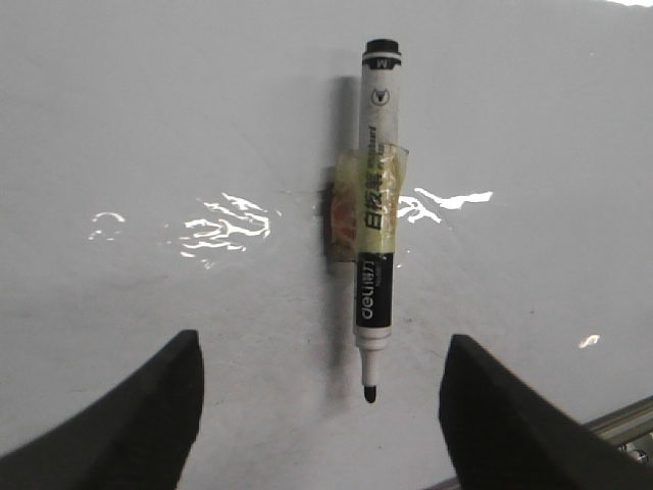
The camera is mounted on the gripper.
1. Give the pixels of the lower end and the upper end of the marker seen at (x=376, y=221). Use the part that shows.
(x=370, y=402) and (x=382, y=39)
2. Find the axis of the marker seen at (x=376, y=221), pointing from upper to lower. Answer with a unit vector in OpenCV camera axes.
[-0.03, 1.00, 0.08]
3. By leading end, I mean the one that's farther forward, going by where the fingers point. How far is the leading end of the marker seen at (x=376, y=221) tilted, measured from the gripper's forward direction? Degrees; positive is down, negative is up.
-72
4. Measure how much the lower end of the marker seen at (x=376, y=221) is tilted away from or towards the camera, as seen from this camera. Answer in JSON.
{"direction": "away", "degrees": 2}
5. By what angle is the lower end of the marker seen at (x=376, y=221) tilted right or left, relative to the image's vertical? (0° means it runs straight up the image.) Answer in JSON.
{"direction": "left", "degrees": 2}
